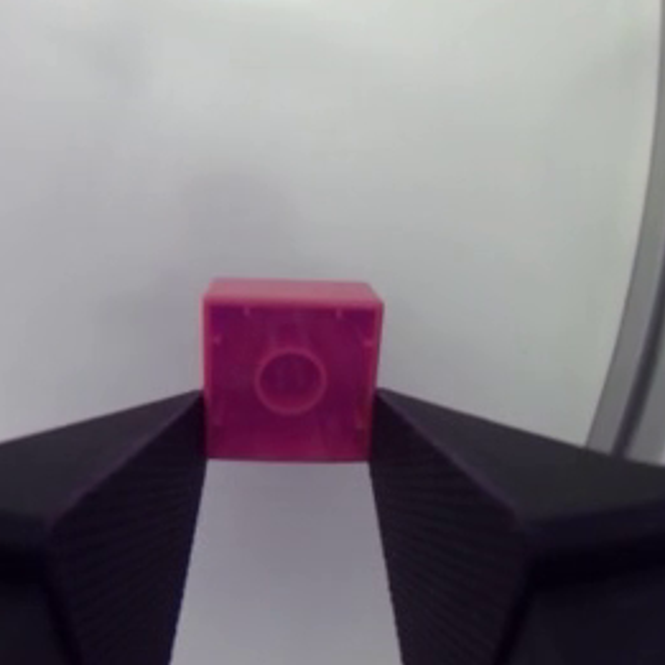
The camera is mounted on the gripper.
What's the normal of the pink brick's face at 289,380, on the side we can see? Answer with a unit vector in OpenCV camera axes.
[0.10, 0.24, -0.97]
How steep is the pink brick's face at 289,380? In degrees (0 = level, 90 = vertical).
4°
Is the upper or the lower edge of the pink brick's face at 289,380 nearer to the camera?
The upper edge
